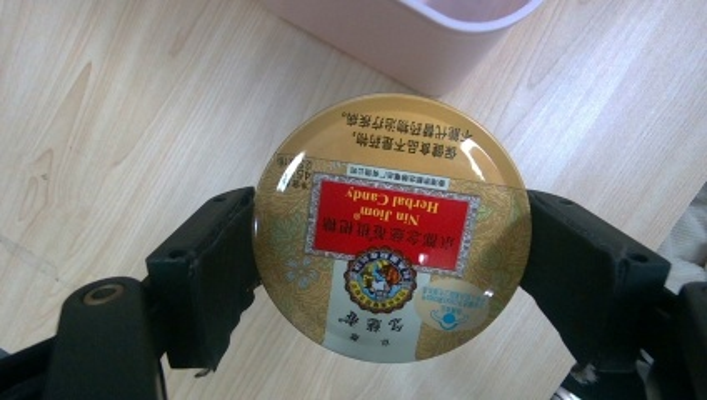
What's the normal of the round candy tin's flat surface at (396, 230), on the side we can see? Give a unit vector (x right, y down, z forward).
[-0.05, 0.15, -0.99]
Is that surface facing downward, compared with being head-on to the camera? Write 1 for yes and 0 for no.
1
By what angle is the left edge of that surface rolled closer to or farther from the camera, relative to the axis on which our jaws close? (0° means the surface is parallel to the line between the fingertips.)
farther by 3°
